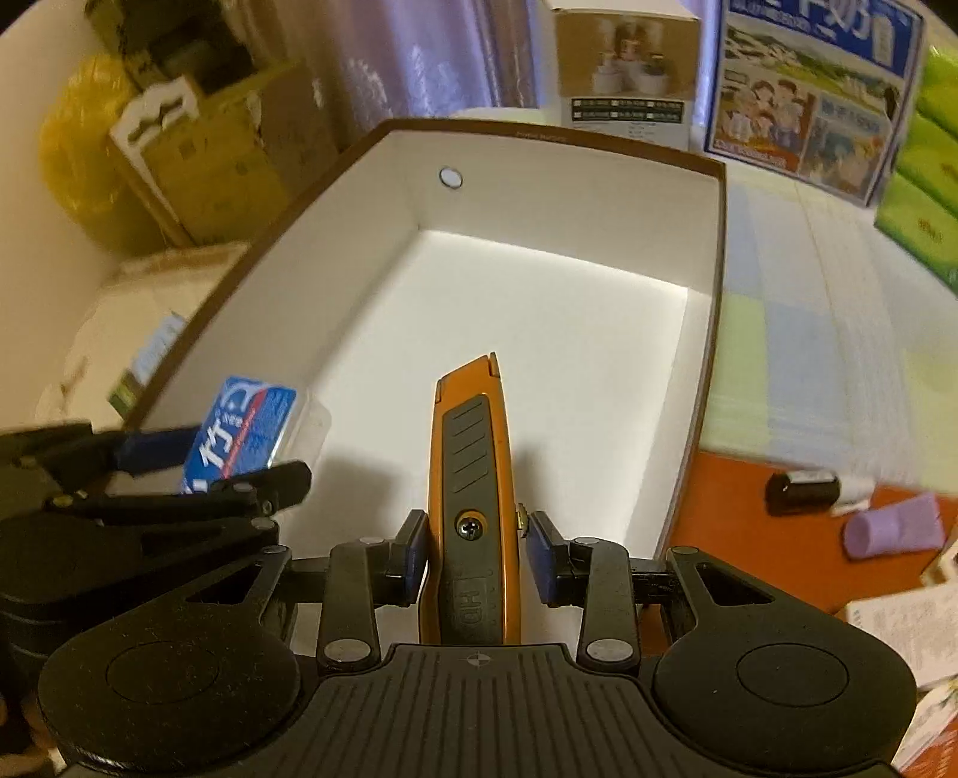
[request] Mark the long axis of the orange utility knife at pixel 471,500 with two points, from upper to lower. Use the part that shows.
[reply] 470,353 and 473,645
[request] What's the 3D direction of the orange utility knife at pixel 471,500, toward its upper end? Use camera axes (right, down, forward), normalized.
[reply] [-0.01, -0.77, 0.64]
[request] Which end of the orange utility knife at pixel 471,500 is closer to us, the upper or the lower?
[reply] The lower end
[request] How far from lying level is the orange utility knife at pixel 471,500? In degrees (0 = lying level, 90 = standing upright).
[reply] 8 degrees
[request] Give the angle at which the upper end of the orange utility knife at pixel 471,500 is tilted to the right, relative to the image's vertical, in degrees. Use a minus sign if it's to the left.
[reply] 0
